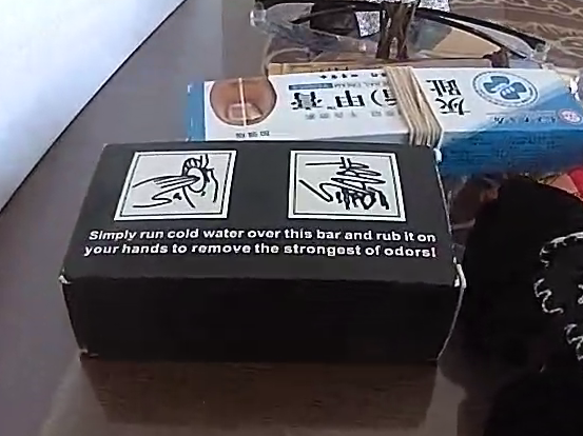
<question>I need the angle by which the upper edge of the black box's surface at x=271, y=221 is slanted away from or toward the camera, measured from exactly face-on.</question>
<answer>away by 45 degrees</answer>
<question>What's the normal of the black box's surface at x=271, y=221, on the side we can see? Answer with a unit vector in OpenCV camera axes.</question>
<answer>x=0.01, y=-0.71, z=-0.70</answer>
